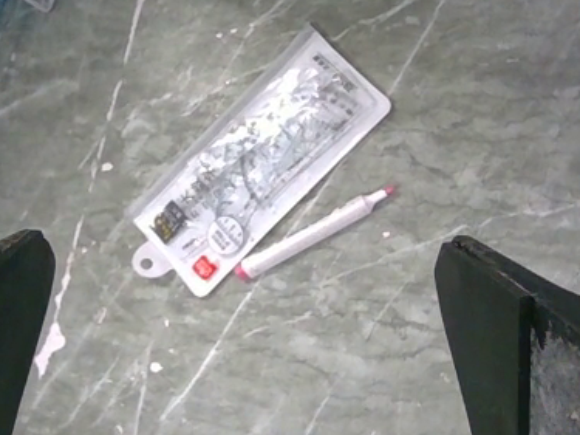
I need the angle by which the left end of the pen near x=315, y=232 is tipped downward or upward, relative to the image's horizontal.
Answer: 29 degrees downward
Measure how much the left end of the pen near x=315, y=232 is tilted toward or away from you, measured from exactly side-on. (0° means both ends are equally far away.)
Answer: 8 degrees away from me
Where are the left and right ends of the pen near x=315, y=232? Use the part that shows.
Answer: x=236, y=276 and x=395, y=189
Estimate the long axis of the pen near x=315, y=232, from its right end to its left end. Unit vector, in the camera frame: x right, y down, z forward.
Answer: (-0.86, 0.48, 0.16)
